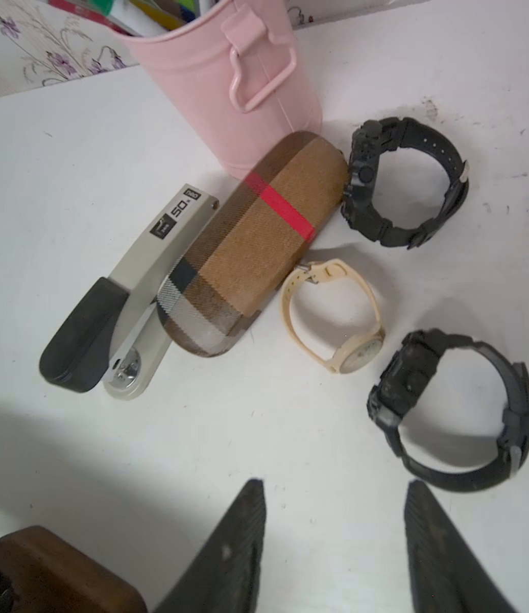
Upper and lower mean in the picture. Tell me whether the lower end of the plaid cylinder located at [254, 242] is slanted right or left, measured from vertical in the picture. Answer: Left
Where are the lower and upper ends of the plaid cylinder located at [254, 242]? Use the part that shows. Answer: [179, 345] and [329, 140]
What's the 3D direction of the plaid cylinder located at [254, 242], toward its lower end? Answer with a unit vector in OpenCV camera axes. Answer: x=-0.61, y=0.79, z=0.10
